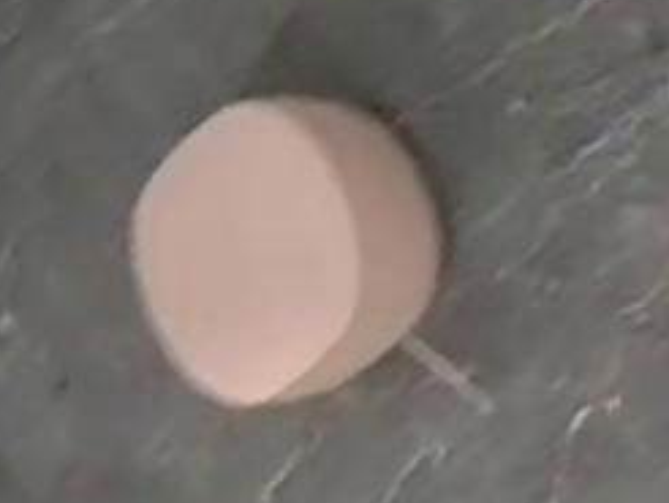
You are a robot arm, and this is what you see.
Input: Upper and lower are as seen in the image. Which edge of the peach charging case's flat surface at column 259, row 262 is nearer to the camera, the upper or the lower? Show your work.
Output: Normal (right, down, forward): [-0.71, 0.13, -0.69]
Result: Upper.
